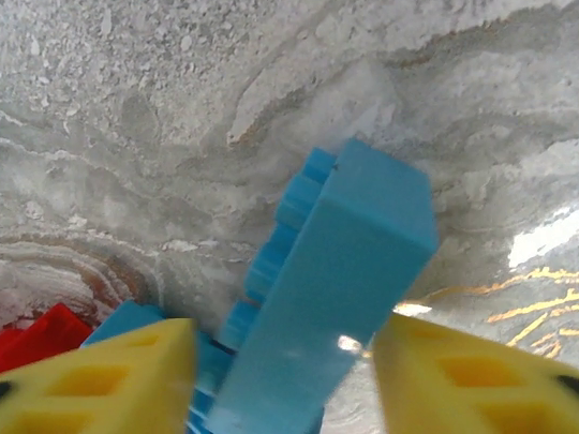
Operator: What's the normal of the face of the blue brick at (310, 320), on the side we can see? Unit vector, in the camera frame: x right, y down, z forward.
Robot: x=-0.23, y=0.49, z=-0.84
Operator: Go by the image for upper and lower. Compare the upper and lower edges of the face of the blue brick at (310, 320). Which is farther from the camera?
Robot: The lower edge
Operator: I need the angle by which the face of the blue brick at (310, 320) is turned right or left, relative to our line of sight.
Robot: 15° left
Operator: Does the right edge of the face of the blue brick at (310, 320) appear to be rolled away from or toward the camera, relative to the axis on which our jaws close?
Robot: Toward the camera
